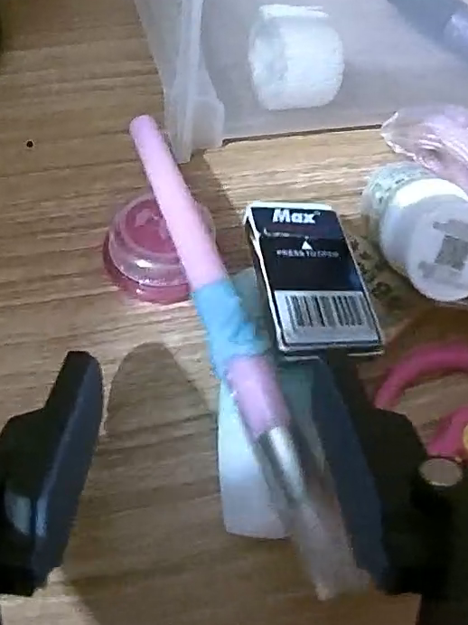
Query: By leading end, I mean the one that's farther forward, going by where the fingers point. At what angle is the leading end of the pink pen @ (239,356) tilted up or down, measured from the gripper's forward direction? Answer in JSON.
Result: {"direction": "up", "degrees": 33}
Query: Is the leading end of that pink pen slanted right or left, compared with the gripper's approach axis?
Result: left
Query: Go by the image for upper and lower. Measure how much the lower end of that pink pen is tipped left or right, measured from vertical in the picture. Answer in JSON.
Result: {"direction": "right", "degrees": 24}
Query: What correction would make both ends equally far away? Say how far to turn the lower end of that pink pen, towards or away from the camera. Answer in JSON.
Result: {"turn": "away", "degrees": 32}
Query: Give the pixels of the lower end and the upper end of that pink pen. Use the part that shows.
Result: (343,590) and (137,117)
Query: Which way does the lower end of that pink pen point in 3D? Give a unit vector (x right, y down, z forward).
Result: [0.36, 0.79, -0.49]
